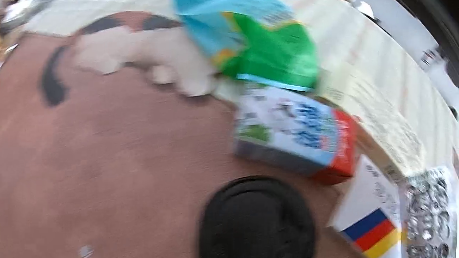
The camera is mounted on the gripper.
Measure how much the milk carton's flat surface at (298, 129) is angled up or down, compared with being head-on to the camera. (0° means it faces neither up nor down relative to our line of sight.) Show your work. Normal (right, down, forward): [0.10, -0.45, -0.89]
Result: 29° up.
